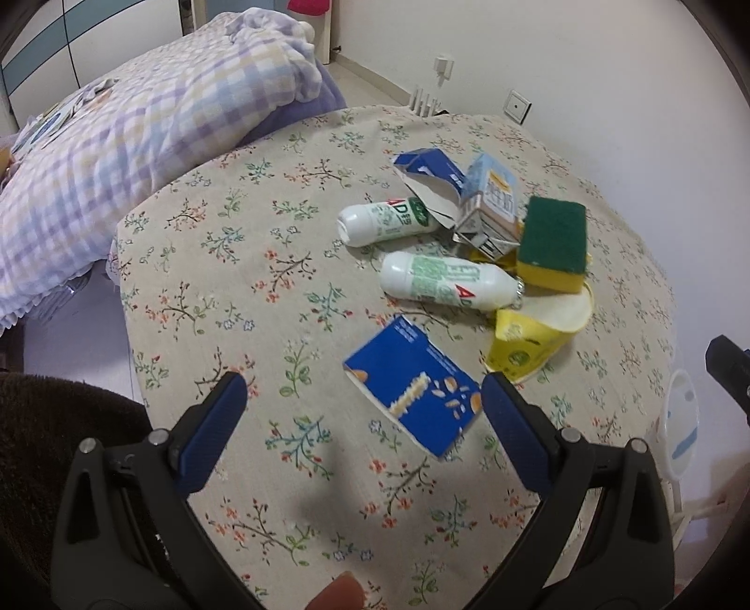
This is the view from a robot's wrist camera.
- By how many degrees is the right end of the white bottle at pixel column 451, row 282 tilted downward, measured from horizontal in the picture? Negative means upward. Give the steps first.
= Ends: right column 522, row 294; left column 380, row 271
Result: 9
